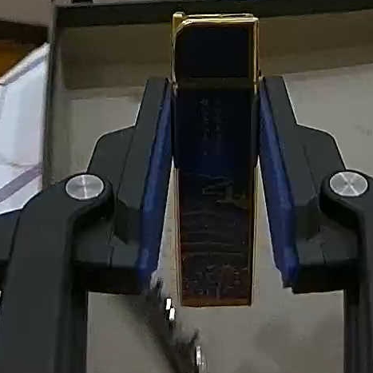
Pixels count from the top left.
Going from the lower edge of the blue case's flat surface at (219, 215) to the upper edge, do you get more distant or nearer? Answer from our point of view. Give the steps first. Normal (right, down, forward): [0.00, 0.44, -0.90]
Result: Nearer
